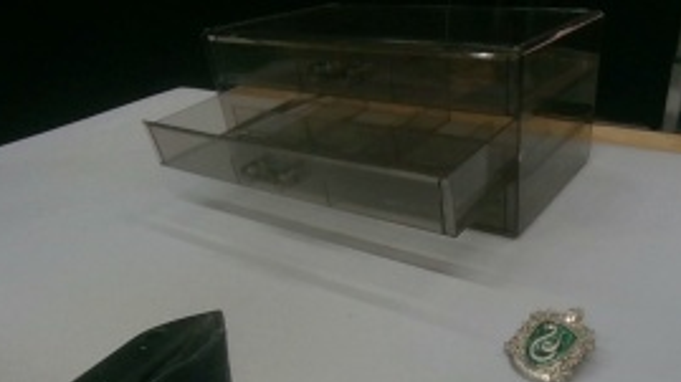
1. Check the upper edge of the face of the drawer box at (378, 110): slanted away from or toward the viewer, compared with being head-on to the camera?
toward
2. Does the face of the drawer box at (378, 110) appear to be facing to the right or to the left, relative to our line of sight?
left
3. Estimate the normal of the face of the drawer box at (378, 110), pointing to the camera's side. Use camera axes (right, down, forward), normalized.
[-0.63, 0.39, -0.67]
